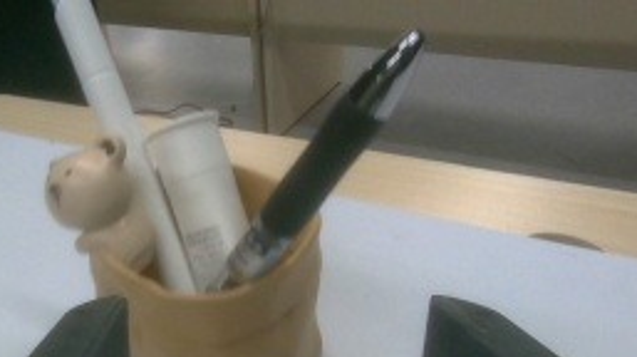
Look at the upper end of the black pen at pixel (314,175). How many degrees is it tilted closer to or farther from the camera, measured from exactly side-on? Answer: closer to the camera by 23°
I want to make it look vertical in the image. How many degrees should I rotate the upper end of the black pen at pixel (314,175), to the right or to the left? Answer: turn it to the left by 37°
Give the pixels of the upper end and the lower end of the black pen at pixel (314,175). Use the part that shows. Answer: (421,34) and (221,298)
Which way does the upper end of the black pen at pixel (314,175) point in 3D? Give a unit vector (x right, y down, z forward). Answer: [0.57, -0.74, -0.36]
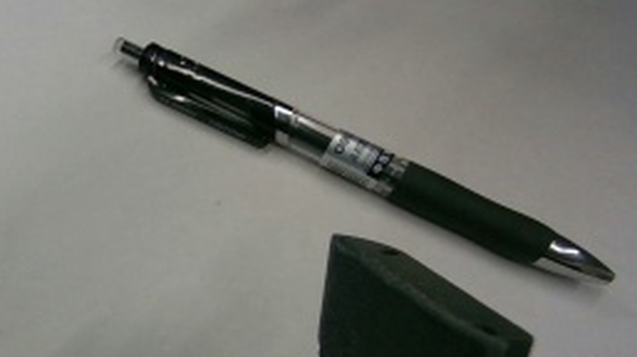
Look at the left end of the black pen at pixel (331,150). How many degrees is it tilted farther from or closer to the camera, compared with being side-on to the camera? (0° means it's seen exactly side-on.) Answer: farther from the camera by 3°
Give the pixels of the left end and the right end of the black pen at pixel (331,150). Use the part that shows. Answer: (113,52) and (613,278)
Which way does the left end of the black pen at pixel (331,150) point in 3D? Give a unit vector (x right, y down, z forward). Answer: [-0.89, -0.46, 0.04]
